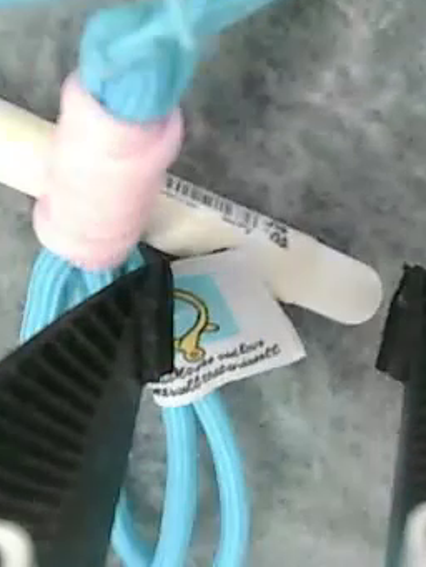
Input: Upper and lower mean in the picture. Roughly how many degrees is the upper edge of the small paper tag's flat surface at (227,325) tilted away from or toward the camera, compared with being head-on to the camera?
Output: Away from the camera by 3 degrees.
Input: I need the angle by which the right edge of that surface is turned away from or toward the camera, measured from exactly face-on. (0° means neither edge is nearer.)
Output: Away from the camera by 8 degrees.
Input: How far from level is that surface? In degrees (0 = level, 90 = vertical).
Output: 37 degrees.
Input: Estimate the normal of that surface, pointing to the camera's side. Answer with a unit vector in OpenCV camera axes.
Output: x=0.12, y=-0.11, z=-0.99
